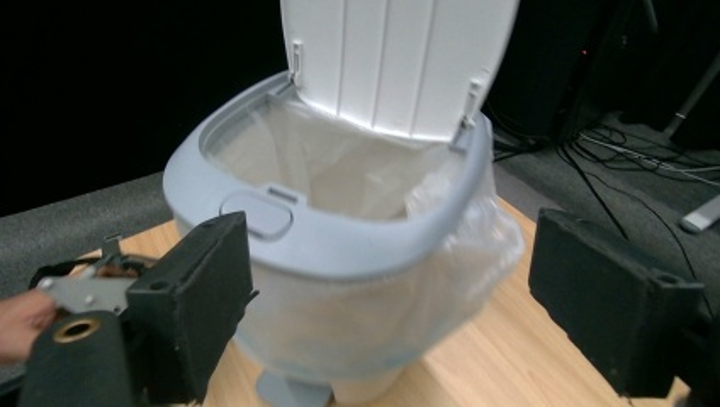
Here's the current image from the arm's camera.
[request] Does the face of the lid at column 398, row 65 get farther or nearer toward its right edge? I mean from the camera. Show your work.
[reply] Normal (right, down, forward): x=-0.38, y=0.56, z=-0.73
Result: nearer
